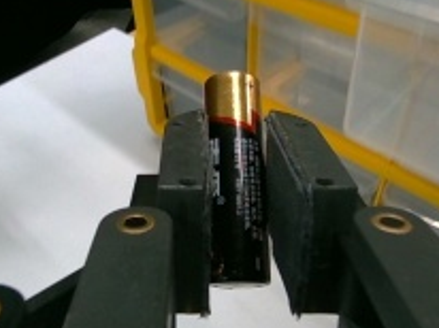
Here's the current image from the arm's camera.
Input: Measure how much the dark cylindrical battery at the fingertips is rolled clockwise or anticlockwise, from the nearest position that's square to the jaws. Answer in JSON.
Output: {"direction": "anticlockwise", "degrees": 1}
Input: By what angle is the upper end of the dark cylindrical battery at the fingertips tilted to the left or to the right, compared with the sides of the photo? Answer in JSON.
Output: {"direction": "left", "degrees": 2}
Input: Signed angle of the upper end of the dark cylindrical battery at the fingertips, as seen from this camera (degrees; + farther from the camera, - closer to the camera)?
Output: 9
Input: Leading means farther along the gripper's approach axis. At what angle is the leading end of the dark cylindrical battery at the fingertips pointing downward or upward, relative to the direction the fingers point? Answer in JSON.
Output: {"direction": "up", "degrees": 56}
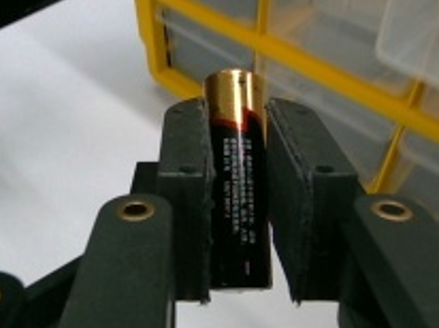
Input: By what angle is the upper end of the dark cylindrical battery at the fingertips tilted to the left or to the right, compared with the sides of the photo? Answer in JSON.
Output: {"direction": "left", "degrees": 2}
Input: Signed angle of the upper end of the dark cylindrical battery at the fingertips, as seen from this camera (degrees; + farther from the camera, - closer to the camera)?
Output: 19
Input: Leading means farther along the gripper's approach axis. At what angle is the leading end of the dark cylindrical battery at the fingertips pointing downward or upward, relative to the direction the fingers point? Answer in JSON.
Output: {"direction": "up", "degrees": 45}
